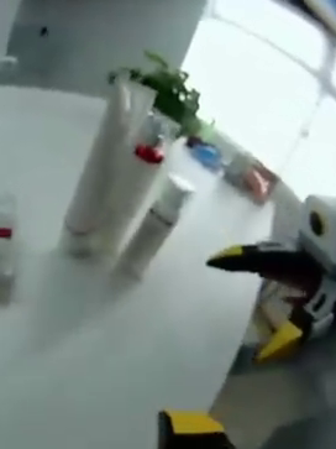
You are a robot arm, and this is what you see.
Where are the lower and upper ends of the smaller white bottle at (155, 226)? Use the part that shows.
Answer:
(125, 272) and (183, 179)
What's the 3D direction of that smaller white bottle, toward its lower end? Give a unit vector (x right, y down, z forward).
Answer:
[-0.53, 0.77, 0.36]
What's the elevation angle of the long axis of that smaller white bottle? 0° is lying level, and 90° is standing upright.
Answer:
87°
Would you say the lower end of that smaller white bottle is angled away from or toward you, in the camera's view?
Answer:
away
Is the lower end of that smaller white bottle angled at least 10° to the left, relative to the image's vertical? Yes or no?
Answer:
yes
